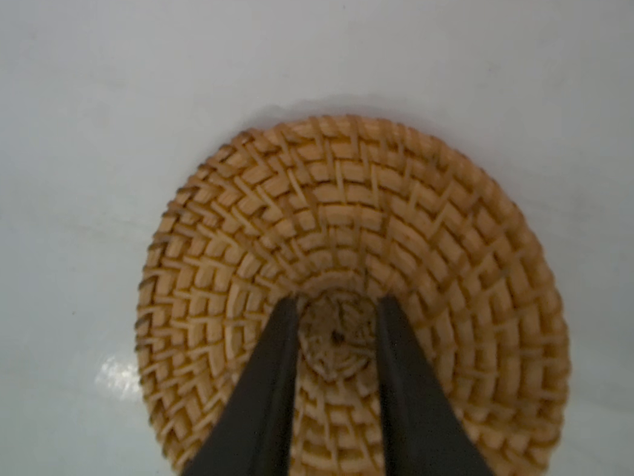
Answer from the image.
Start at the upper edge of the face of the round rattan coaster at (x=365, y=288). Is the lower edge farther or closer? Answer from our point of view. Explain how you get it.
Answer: Normal (right, down, forward): [-0.17, 0.30, -0.94]
Result: Farther
